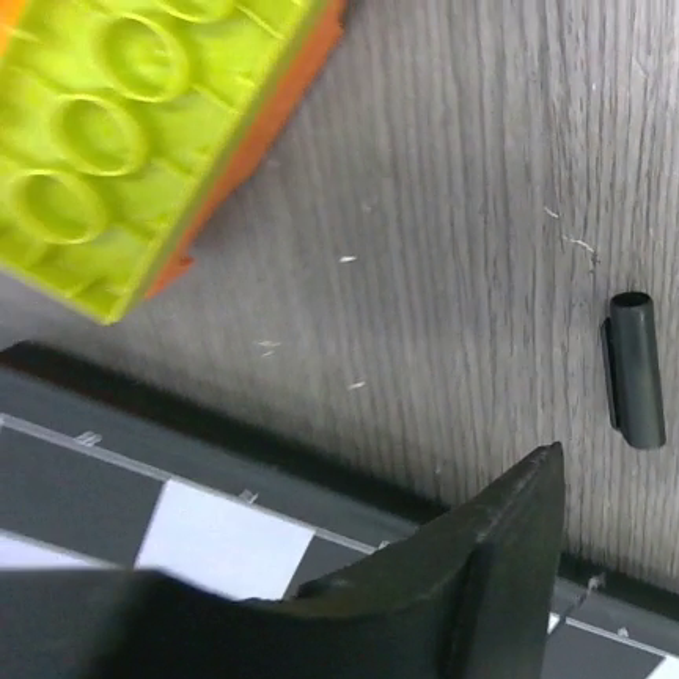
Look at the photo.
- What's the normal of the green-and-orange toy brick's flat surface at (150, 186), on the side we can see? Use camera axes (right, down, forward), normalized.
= [-0.28, 0.43, -0.86]
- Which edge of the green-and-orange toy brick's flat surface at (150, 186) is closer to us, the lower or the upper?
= the upper edge
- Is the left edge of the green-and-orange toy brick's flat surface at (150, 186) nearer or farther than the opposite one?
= farther
